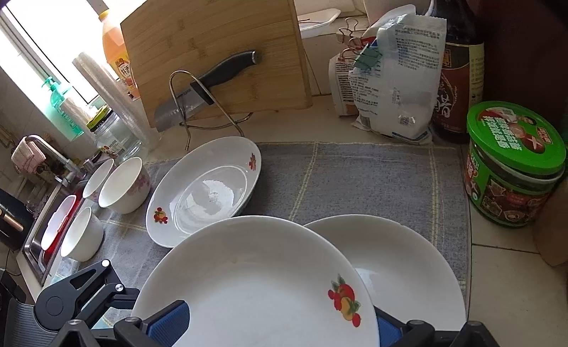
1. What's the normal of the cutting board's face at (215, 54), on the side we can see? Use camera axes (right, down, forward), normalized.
(-0.50, 0.43, -0.75)
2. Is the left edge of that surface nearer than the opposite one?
Nope.
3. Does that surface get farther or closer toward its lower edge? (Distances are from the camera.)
Farther.
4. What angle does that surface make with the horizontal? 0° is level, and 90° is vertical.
68°.
